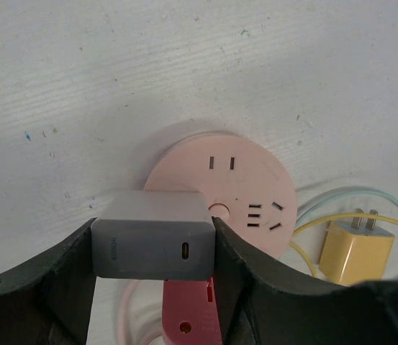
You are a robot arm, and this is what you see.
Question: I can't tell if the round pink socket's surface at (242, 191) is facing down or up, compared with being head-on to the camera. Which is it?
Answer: down

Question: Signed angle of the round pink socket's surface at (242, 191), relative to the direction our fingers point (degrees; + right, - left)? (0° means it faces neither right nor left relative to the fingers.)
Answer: -3

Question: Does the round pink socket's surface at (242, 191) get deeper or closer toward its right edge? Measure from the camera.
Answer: deeper

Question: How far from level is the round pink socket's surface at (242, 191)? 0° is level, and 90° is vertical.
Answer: 9°

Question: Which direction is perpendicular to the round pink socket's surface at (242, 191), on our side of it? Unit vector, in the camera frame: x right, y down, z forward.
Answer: x=0.07, y=0.13, z=-0.99

